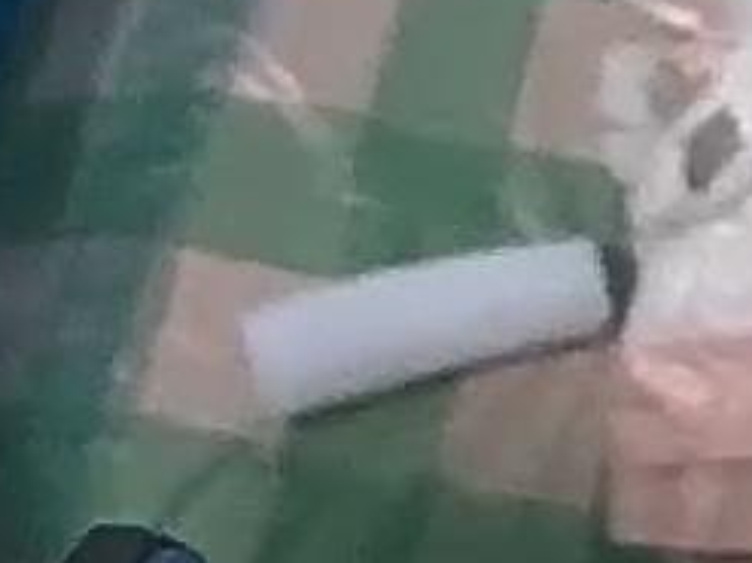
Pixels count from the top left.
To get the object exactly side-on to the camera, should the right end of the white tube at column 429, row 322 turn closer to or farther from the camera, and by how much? turn it 3° farther from the camera
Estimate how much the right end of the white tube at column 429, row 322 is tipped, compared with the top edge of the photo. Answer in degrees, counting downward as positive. -14
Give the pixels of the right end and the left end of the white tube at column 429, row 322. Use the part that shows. column 609, row 276 and column 249, row 367
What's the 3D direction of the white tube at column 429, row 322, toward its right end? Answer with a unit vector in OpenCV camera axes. (0.97, -0.24, -0.07)
